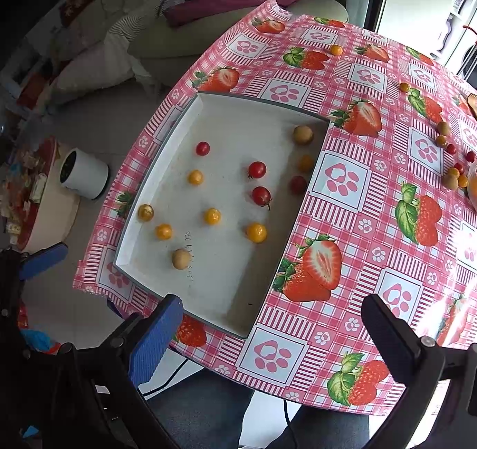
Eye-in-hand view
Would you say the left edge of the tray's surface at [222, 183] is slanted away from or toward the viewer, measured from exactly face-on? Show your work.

Normal (right, down, forward): [-0.22, -0.19, -0.96]
Result: Away

